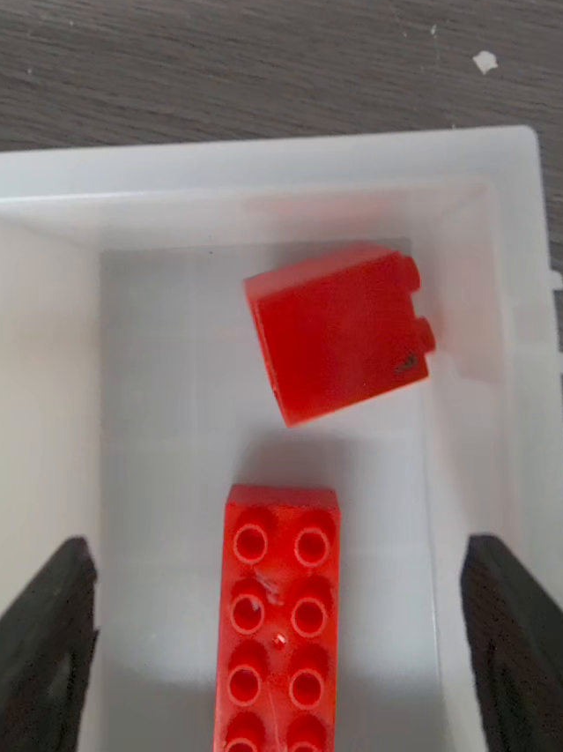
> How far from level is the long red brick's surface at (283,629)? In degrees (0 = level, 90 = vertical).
2 degrees
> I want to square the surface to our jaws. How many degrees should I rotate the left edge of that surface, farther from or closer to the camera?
turn it 3 degrees closer to the camera
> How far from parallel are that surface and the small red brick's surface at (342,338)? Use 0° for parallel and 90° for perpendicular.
6 degrees
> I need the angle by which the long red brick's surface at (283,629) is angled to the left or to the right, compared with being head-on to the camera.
3 degrees to the left
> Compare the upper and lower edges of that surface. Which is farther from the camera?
the lower edge
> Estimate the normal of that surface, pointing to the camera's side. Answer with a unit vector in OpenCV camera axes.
[-0.06, 0.09, -0.99]
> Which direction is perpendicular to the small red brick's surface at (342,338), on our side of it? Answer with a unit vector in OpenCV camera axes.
[0.04, 0.10, -0.99]
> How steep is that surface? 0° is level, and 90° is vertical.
4 degrees
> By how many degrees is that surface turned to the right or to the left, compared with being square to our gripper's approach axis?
3 degrees to the right
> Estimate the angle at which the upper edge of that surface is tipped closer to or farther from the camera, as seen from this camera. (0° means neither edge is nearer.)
2 degrees closer to the camera
